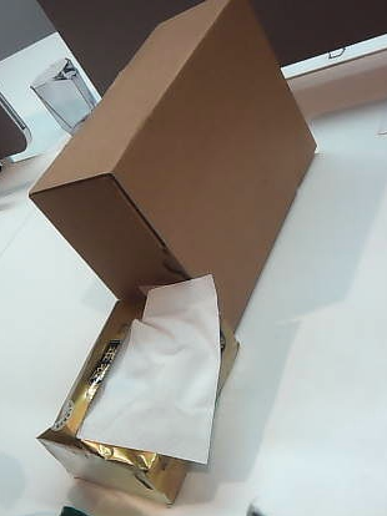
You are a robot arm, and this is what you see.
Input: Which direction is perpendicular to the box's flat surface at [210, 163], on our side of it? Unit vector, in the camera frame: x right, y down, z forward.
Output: x=0.79, y=-0.07, z=-0.61
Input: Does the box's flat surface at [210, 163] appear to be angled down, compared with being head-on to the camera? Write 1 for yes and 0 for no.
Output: 0
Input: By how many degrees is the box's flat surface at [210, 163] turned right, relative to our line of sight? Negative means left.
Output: 55
